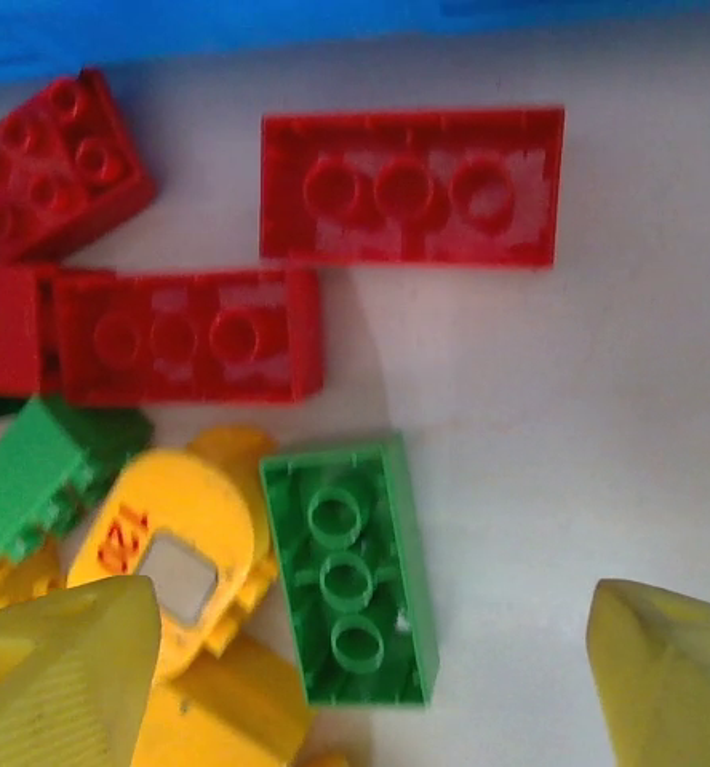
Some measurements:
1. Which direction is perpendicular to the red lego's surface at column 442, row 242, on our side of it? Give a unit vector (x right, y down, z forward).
x=-0.27, y=0.07, z=-0.96
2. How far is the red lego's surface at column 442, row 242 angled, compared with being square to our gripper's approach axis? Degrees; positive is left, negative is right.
15
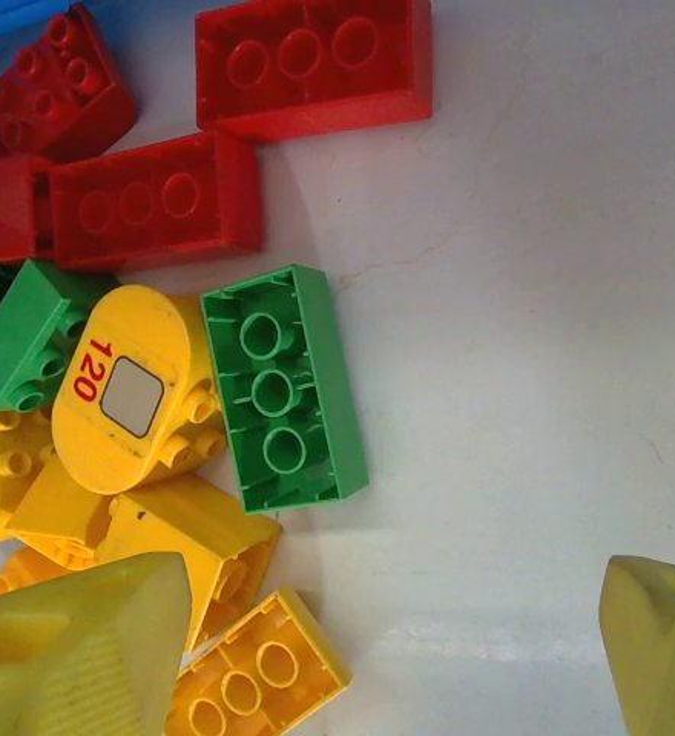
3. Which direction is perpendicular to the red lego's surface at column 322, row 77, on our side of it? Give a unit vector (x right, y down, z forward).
x=-0.43, y=0.00, z=-0.90
